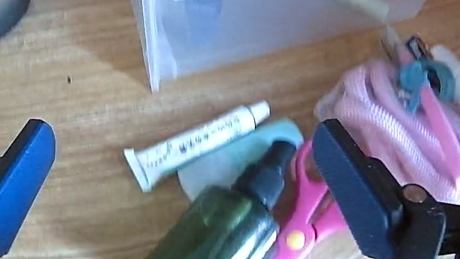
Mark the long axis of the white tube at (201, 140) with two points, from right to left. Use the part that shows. (268, 103) and (132, 173)
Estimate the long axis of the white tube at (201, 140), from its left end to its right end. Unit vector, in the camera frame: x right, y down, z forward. [0.84, -0.46, 0.28]
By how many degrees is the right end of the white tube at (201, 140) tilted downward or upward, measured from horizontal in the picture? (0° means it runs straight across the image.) 27 degrees up
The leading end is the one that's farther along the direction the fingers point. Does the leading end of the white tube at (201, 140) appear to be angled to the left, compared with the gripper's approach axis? no
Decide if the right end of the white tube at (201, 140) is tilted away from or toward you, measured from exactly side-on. away
